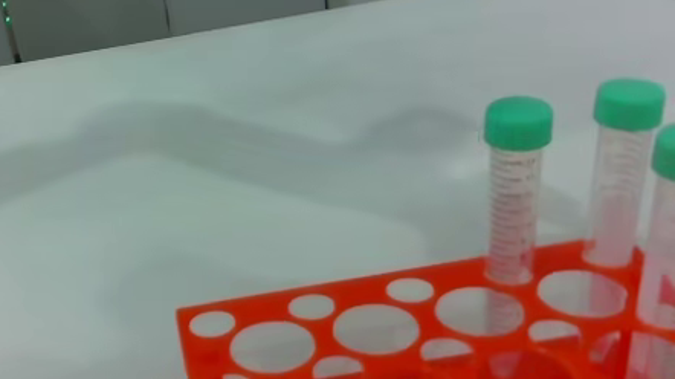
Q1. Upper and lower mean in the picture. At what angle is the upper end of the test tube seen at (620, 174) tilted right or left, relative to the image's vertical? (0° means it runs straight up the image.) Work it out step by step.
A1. Ends: upper (632, 79); lower (607, 267)
Result: 8 degrees right.

